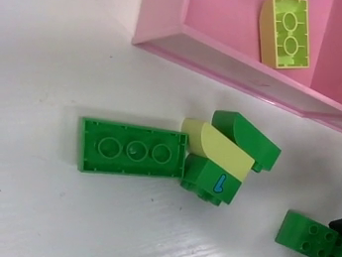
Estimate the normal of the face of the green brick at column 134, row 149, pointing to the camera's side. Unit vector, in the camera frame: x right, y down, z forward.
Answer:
[0.38, -0.02, -0.92]
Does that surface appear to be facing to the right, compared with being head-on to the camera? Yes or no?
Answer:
Yes
